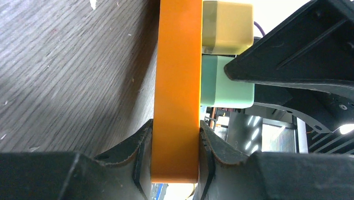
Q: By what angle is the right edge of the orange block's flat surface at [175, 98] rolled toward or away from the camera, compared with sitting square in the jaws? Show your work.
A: Normal (right, down, forward): (0.05, -0.13, -0.99)
Line between the fingertips: (1.00, 0.00, 0.00)
Result: away from the camera by 3 degrees
